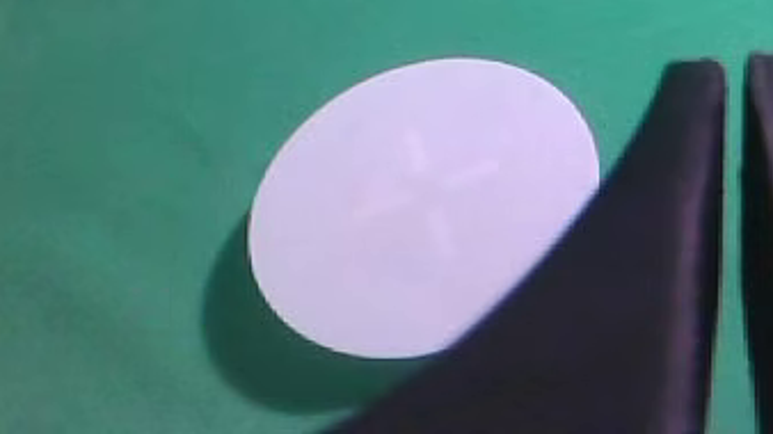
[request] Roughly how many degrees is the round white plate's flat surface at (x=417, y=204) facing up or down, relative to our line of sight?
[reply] 35 degrees up
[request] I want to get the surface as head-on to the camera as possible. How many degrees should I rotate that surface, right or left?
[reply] turn it 18 degrees right
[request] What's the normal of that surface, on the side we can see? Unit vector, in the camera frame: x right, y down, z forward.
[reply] [-0.27, -0.54, -0.79]
